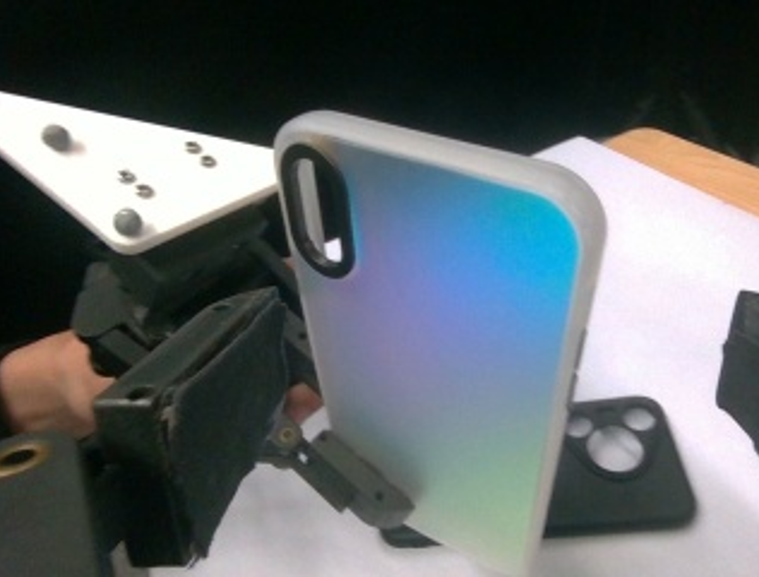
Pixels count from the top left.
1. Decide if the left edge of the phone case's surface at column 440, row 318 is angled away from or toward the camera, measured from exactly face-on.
Away from the camera
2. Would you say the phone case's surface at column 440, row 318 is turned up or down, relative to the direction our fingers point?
Down
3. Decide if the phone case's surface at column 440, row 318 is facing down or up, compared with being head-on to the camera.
Down
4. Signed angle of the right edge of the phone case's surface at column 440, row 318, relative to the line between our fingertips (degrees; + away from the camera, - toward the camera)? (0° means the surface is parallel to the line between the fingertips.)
-27
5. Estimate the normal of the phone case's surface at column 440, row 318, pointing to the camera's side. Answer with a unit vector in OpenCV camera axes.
(-0.54, 0.53, -0.66)
